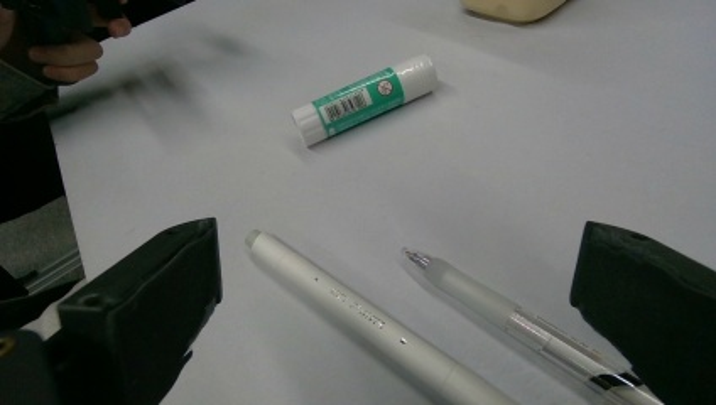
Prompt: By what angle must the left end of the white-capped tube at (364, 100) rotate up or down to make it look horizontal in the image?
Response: turn it 26° up

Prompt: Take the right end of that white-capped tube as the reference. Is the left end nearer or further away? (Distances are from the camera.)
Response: nearer

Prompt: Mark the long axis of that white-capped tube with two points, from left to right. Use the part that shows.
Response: (299, 131) and (433, 67)

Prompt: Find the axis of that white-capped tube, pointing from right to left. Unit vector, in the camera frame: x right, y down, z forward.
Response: (-0.89, 0.45, -0.09)

